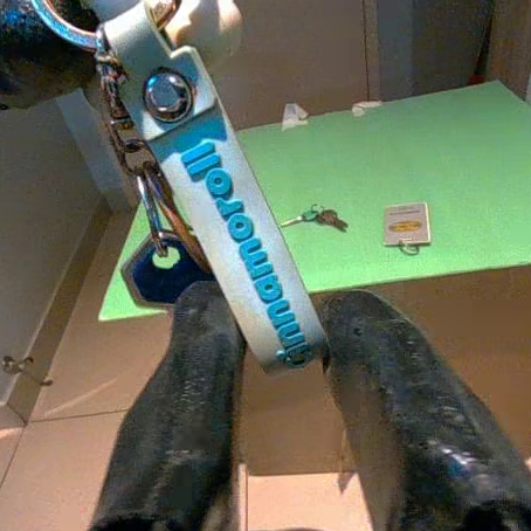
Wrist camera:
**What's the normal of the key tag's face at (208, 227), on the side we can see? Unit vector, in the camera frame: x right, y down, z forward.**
x=0.18, y=0.11, z=-0.98

